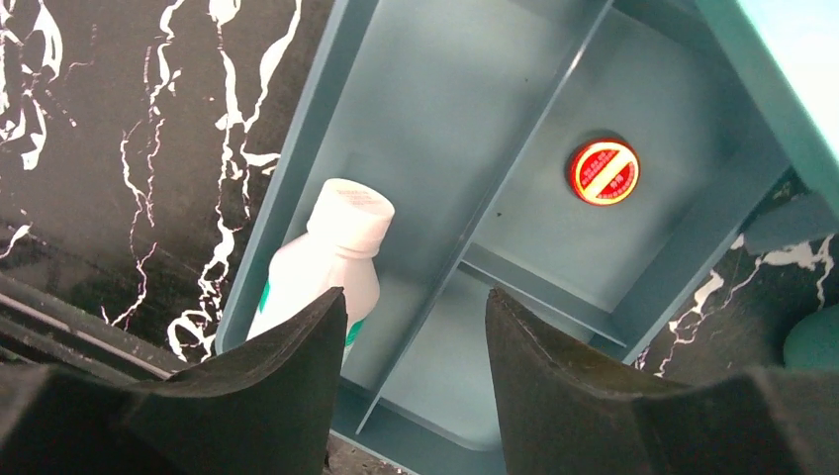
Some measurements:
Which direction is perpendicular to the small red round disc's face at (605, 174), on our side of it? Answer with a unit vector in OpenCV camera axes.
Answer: [-0.19, 0.31, -0.93]
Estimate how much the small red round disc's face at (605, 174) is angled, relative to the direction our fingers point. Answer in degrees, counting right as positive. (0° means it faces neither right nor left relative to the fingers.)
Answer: -13
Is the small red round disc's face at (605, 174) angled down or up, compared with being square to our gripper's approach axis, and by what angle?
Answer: 31° up.
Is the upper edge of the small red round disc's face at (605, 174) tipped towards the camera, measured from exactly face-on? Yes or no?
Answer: Yes.
